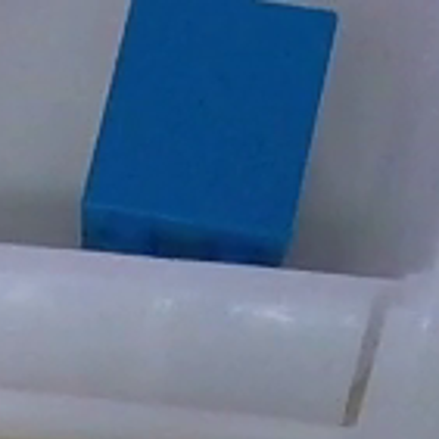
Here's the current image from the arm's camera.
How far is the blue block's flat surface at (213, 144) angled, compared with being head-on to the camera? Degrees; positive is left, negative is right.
-4

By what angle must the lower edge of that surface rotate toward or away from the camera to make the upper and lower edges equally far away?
Turn it 33° away from the camera.

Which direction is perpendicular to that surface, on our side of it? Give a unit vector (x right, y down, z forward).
[0.07, -0.51, -0.86]

